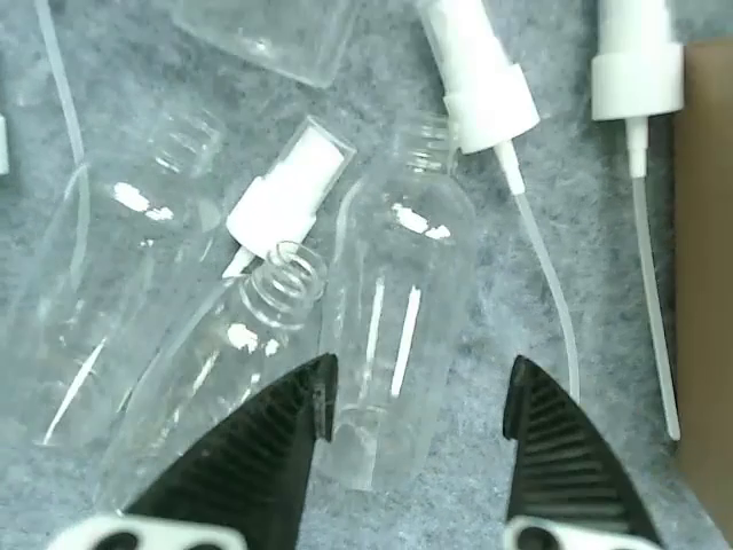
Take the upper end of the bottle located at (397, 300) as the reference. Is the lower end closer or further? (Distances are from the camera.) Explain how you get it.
Ends: lower (374, 491); upper (418, 115)
Axis, upper to lower (right, down, forward): (-0.09, 0.93, 0.35)
Result: further
